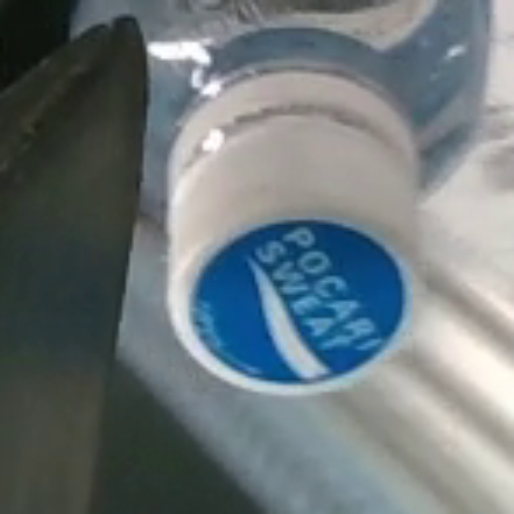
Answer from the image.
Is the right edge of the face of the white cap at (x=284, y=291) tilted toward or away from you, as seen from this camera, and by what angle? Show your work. Normal (right, down, forward): (-0.03, 0.58, -0.81)
Result: 1° toward.
